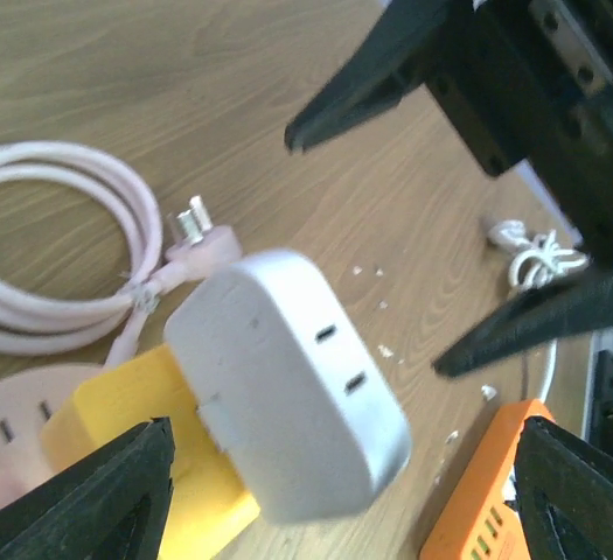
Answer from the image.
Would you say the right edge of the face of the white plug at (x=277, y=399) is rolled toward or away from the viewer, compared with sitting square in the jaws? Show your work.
Normal (right, down, forward): x=-0.62, y=0.27, z=-0.73
Line between the fingertips: x=1.00, y=-0.02, z=-0.08
Result: toward the viewer
